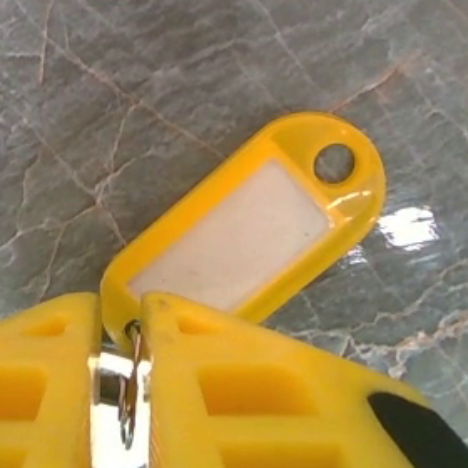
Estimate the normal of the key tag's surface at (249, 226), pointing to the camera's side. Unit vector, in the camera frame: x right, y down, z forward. (0.09, 0.36, -0.93)
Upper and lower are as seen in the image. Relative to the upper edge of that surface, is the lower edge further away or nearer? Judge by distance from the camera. Further away.
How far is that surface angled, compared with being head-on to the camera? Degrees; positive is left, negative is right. -7
